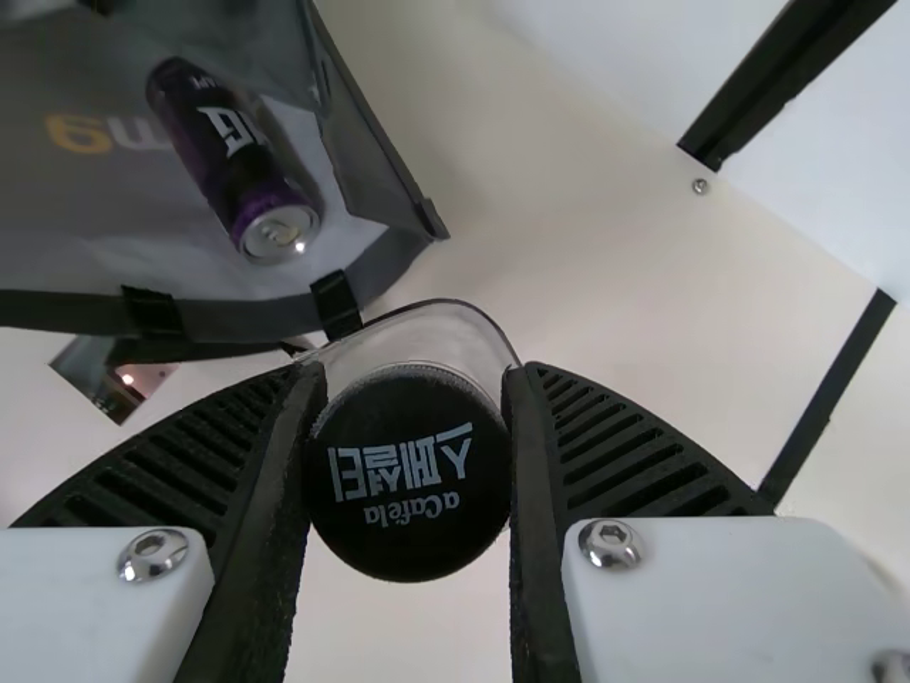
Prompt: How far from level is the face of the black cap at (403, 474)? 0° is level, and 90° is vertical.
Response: 12°

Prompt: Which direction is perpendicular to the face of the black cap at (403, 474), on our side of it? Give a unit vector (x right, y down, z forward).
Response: x=0.02, y=0.00, z=-1.00

